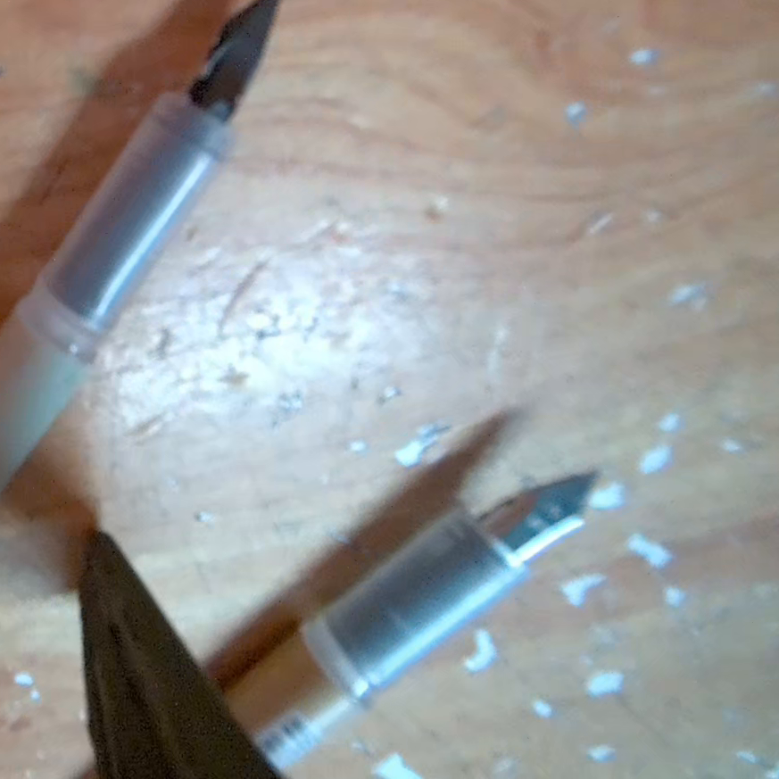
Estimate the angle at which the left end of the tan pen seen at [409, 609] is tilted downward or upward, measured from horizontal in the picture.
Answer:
38 degrees down
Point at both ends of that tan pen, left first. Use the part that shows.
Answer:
[246, 734] and [589, 471]
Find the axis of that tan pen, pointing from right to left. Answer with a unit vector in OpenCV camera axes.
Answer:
x=-0.70, y=0.71, z=-0.03
